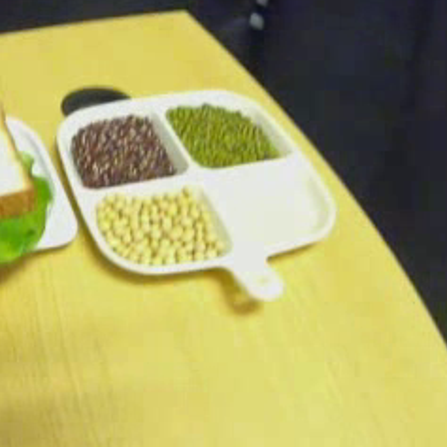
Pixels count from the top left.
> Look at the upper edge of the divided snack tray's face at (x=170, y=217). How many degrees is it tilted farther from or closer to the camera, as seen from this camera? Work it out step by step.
Normal (right, down, forward): (0.14, -0.66, -0.74)
Result: 42 deg farther.
